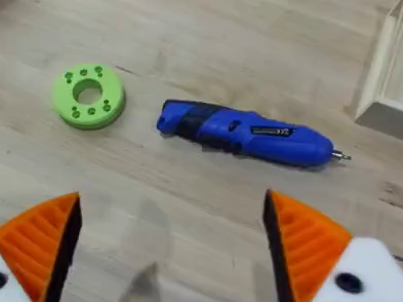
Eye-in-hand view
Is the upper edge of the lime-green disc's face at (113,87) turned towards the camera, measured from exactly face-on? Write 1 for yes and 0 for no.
0
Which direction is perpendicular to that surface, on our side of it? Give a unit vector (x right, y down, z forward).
(0.09, -0.39, -0.92)
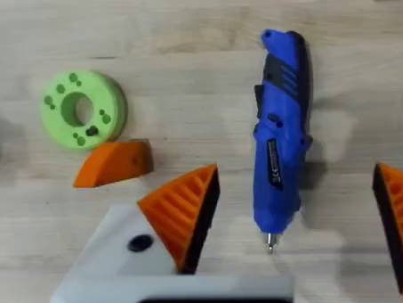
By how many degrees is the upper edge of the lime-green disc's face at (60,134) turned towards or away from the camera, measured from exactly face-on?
towards by 1°
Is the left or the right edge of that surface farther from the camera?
left
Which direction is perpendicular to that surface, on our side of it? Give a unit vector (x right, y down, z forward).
(-0.33, 0.05, -0.94)
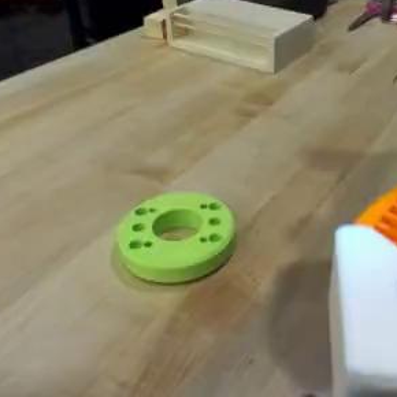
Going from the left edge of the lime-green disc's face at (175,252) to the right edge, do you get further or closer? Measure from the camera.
closer
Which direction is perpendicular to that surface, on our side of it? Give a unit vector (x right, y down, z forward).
(-0.07, -0.78, -0.62)
